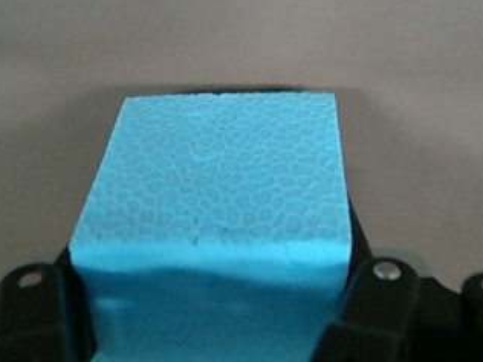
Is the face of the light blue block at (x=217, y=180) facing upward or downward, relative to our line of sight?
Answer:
up
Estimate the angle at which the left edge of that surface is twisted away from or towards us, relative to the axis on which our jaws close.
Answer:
away by 1 degree
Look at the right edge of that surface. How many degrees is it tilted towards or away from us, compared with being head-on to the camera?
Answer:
towards by 5 degrees
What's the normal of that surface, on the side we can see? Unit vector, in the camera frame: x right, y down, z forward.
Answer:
(-0.04, -0.79, -0.62)
